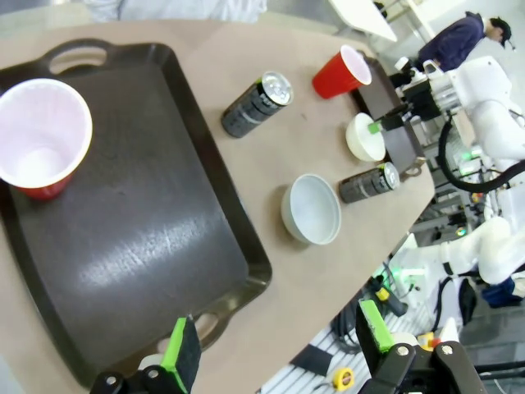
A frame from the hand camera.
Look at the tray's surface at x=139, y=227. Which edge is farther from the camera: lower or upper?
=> The upper edge.
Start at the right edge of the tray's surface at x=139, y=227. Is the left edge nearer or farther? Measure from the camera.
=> Nearer.
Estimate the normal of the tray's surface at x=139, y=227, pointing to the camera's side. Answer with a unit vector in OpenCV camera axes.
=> (0.60, -0.26, -0.75)
